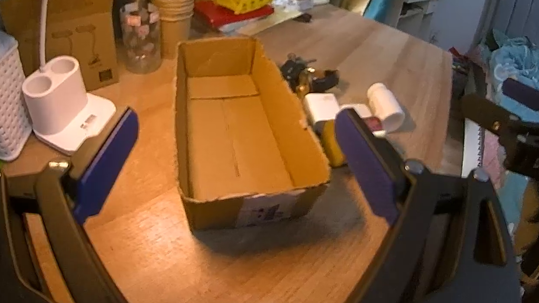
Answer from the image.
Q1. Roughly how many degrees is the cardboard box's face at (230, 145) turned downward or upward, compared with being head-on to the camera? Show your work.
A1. Normal (right, down, forward): x=0.16, y=-0.62, z=-0.77
Result: Upward by 40°.

